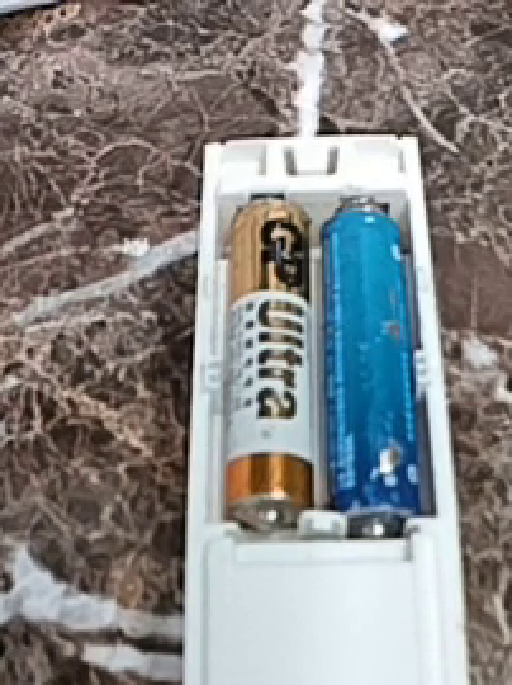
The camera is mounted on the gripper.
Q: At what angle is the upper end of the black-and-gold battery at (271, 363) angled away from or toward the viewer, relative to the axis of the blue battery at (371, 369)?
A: 2° away.
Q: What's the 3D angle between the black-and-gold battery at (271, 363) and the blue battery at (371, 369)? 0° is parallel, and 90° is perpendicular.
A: 2°.
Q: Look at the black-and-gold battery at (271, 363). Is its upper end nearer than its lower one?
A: No.
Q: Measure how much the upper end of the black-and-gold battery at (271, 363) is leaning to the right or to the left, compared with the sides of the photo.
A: 0°.
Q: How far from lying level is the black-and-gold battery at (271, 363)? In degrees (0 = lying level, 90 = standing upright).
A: 1°.
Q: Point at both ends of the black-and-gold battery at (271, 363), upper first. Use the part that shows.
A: (273, 199) and (271, 528)
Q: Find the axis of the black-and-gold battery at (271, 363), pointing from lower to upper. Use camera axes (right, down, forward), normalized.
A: [0.01, -0.83, 0.56]
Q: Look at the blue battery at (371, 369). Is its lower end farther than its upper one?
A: No.
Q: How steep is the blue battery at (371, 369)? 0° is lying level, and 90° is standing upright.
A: 0°.
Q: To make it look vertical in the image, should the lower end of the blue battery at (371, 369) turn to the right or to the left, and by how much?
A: Turn it 1° left.
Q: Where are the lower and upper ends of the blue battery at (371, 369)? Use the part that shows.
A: (374, 536) and (366, 203)
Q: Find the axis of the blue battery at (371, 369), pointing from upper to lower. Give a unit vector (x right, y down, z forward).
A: [-0.03, 0.84, -0.54]
